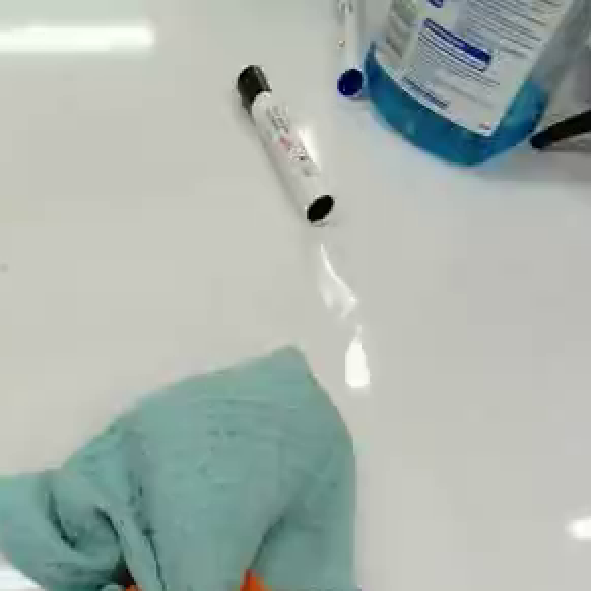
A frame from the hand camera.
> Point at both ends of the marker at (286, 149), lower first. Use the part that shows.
(325, 219) and (241, 70)
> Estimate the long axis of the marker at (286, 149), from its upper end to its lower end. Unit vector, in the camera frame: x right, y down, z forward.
[0.39, 0.72, -0.57]
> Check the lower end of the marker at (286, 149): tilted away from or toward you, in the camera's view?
Toward me
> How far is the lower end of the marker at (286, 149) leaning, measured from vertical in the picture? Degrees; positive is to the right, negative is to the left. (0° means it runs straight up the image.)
29
